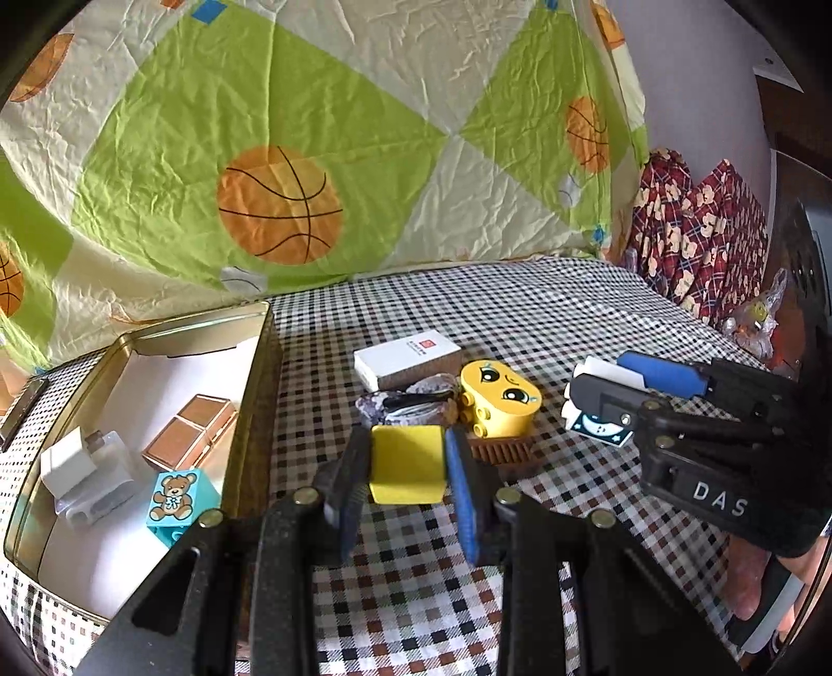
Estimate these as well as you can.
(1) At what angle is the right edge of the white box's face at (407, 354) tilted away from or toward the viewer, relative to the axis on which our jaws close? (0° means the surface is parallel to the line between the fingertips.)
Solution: toward by 2 degrees
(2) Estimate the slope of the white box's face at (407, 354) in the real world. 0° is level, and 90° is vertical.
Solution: 1 degree
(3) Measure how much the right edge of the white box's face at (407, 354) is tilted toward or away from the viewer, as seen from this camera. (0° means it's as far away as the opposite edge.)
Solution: toward by 2 degrees
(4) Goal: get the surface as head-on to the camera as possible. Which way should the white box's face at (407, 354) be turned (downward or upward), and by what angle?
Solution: turn it down by 56 degrees
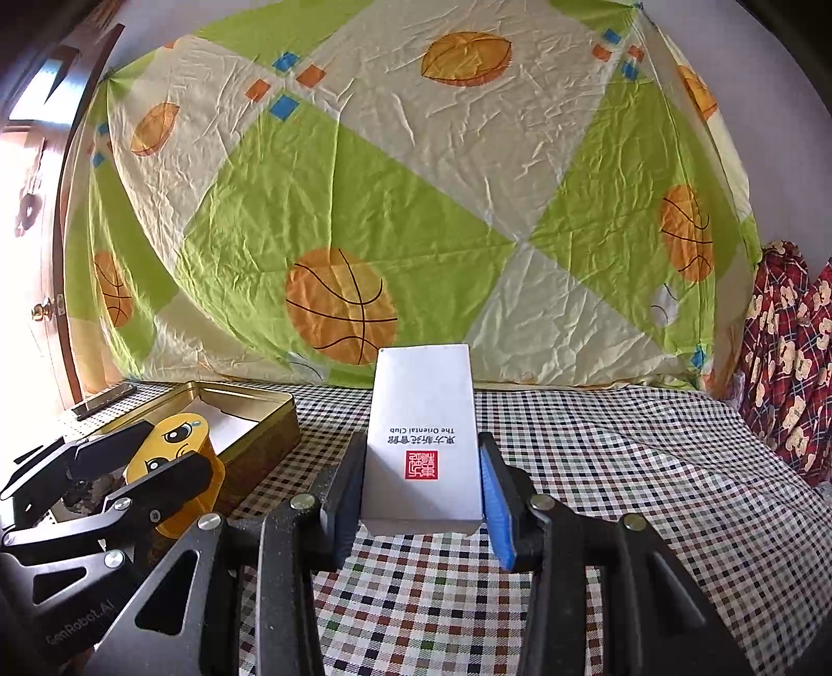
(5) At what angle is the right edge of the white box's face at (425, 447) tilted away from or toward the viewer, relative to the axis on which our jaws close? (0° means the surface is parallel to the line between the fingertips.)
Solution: toward by 4 degrees
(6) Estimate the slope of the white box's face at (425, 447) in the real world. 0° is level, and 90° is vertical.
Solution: 31 degrees
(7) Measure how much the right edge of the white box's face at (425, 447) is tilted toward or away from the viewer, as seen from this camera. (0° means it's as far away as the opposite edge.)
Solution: toward by 4 degrees
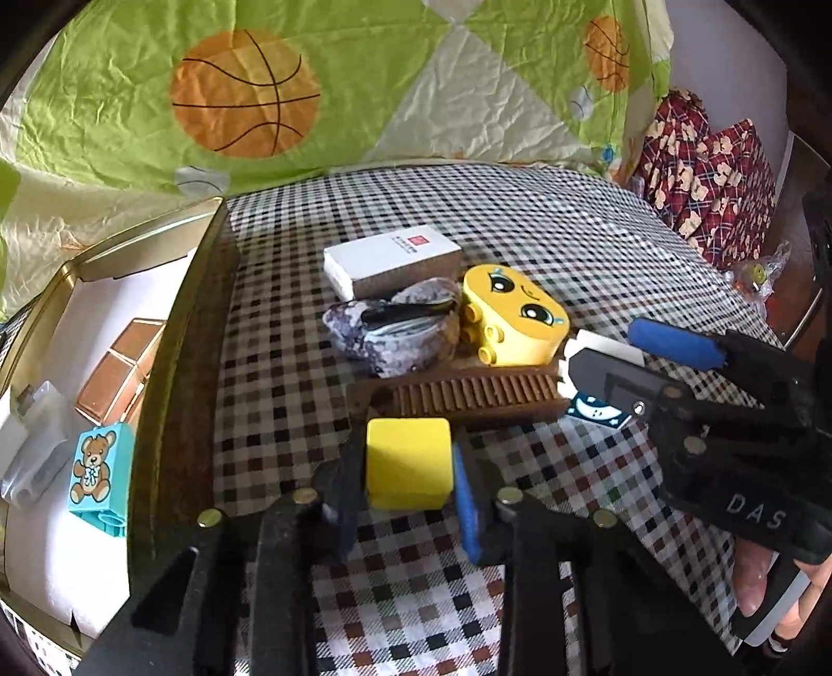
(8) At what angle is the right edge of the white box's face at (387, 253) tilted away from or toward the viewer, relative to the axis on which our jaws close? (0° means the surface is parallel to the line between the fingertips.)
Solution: away by 1 degree
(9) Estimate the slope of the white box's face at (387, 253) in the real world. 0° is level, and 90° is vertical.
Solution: 0 degrees
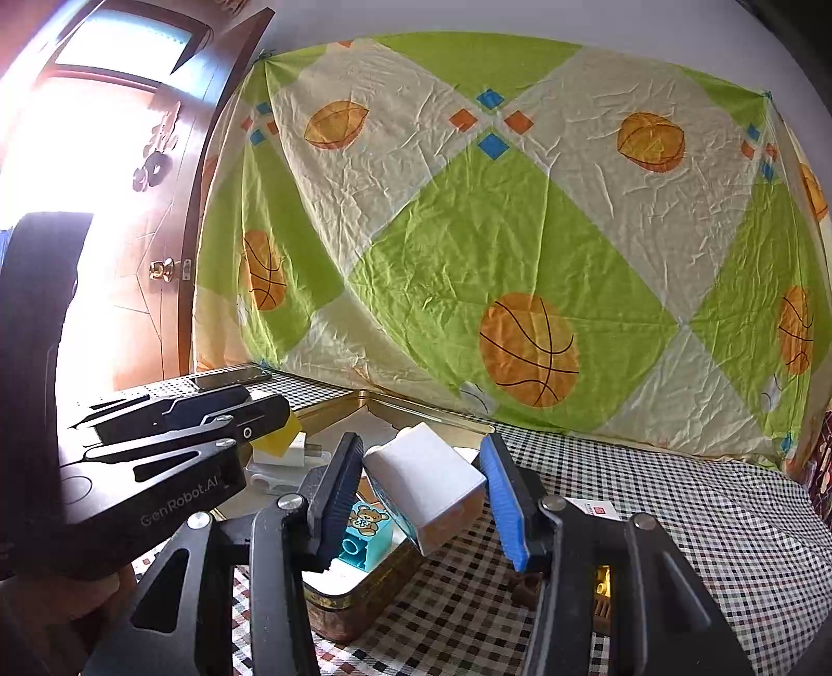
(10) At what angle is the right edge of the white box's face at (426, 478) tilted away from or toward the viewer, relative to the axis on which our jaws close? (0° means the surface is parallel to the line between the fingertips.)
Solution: toward by 5 degrees
